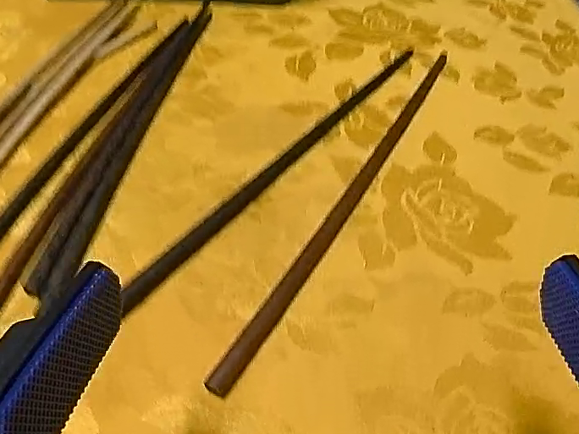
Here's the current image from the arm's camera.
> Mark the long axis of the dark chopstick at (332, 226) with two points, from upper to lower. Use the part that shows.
(447, 54) and (212, 393)
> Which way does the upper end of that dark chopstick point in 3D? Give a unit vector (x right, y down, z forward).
(0.50, -0.64, 0.58)
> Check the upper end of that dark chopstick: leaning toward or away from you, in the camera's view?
Away
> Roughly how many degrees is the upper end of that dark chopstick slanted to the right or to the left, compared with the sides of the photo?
35° right
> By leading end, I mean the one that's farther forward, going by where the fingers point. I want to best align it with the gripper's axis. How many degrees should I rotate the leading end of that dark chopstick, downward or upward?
Turn it 21° down
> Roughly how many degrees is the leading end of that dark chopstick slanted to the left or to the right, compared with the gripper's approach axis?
28° right
